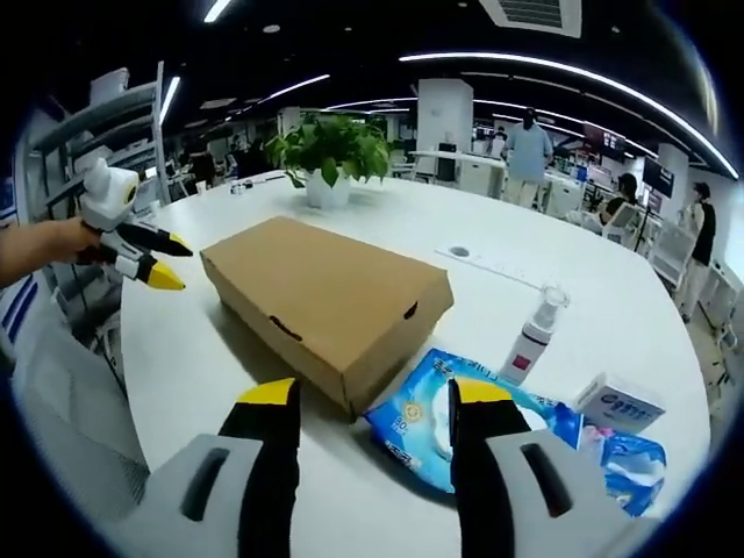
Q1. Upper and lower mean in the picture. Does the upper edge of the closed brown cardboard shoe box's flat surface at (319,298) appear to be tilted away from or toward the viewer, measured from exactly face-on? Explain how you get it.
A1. Normal (right, down, forward): (-0.03, -0.82, -0.57)
Result: Away

